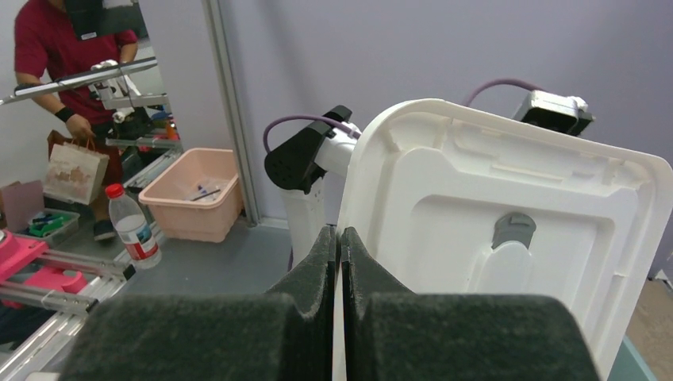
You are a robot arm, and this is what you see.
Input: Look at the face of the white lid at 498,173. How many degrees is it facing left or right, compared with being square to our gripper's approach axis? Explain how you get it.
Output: Normal (right, down, forward): x=0.25, y=0.29, z=-0.92
Fingers: x=0.01, y=-0.77, z=0.64
Result: 18° right.
